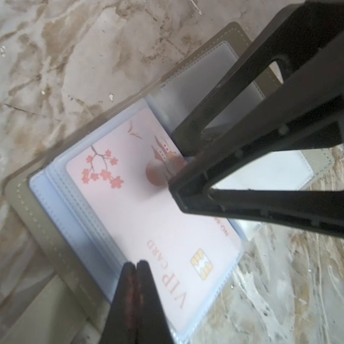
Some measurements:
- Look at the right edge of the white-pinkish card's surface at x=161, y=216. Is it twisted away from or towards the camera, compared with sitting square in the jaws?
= away
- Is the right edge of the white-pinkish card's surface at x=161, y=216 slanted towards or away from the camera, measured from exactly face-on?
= away
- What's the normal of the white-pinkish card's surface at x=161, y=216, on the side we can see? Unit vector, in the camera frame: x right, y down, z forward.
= x=0.52, y=-0.17, z=-0.83
